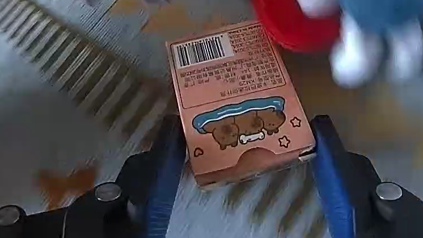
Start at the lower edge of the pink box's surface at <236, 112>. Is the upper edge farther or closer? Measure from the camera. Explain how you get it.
Normal (right, down, forward): (-0.16, -0.35, -0.92)
Result: farther
